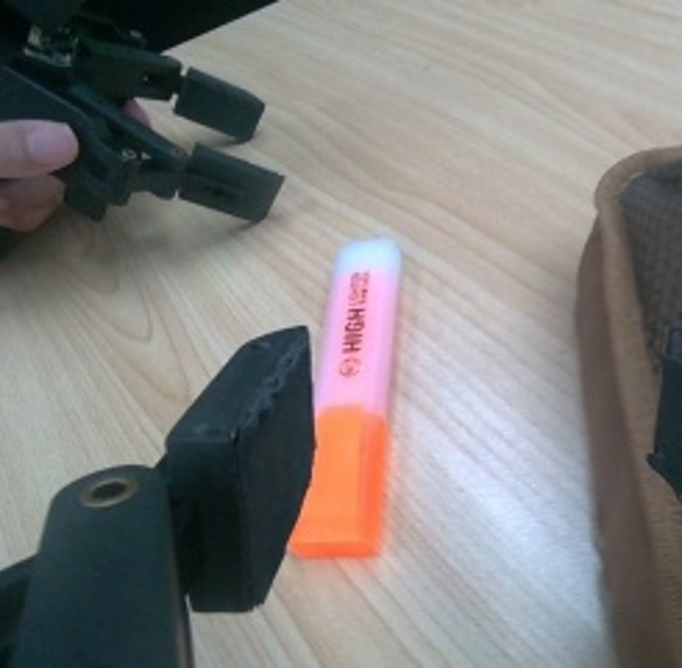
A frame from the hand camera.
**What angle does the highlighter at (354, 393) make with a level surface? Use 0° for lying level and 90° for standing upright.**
2°

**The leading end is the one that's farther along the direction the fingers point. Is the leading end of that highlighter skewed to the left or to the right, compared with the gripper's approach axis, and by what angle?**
1° to the left

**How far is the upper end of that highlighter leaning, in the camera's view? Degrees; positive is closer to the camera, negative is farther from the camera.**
-36

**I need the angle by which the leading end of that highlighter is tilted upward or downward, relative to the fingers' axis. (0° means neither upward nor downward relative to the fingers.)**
33° upward

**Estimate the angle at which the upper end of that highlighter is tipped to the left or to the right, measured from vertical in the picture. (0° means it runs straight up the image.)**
4° to the right

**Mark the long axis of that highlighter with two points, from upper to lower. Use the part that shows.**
(366, 235) and (341, 560)

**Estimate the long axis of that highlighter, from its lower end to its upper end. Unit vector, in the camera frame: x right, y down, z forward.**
(0.08, -0.78, 0.62)

